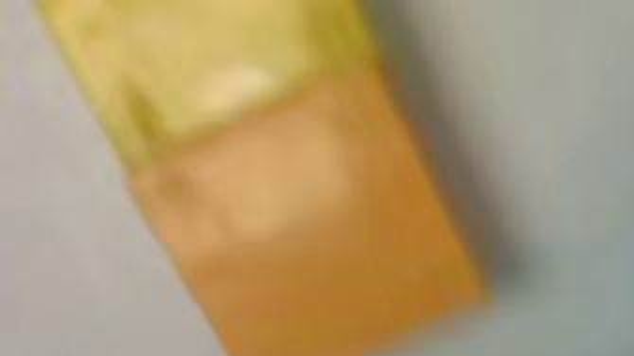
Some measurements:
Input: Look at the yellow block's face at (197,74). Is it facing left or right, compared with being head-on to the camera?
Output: left
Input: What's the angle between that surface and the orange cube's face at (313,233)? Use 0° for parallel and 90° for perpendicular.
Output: 1°
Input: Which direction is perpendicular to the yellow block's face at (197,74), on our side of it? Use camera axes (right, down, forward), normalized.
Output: (-0.11, 0.11, -0.99)
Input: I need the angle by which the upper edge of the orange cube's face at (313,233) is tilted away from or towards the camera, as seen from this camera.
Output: 8° towards the camera
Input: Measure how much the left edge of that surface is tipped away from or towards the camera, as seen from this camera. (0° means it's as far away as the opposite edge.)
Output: 5° away from the camera
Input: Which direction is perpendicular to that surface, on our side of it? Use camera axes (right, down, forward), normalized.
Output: (-0.09, 0.10, -0.99)
